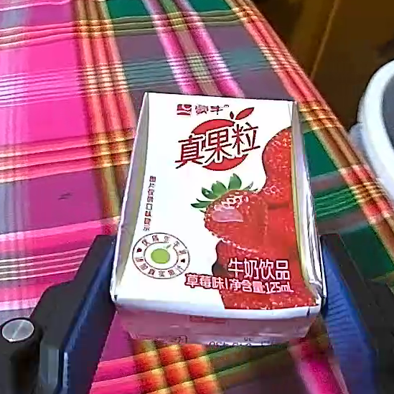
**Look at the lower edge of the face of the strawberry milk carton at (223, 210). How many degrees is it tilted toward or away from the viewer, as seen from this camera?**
30° toward

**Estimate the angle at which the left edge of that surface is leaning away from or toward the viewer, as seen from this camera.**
5° toward

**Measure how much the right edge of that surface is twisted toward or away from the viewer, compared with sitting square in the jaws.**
3° away

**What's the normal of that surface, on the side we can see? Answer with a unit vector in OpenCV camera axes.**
(0.03, -0.53, -0.85)

